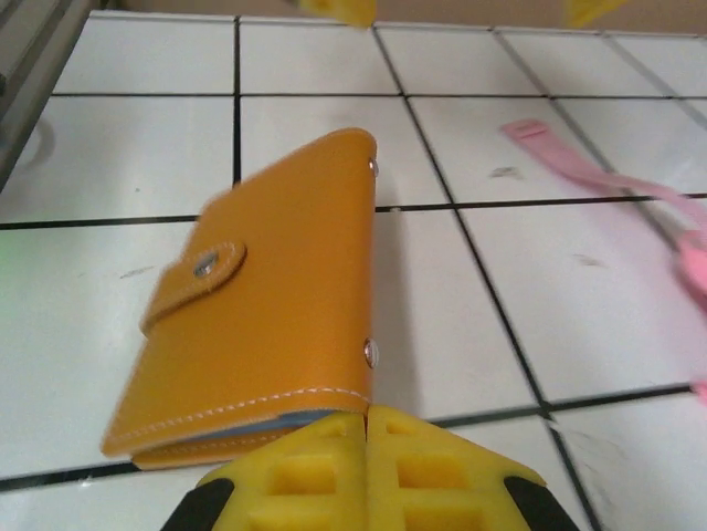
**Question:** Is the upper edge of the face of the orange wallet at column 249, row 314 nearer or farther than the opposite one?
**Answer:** Farther

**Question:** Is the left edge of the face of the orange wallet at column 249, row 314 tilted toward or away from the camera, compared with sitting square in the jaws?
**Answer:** Away from the camera

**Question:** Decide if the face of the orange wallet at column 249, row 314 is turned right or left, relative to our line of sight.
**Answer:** Left

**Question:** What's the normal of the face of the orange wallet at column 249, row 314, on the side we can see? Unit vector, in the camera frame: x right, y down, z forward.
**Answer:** [-0.46, -0.61, -0.64]

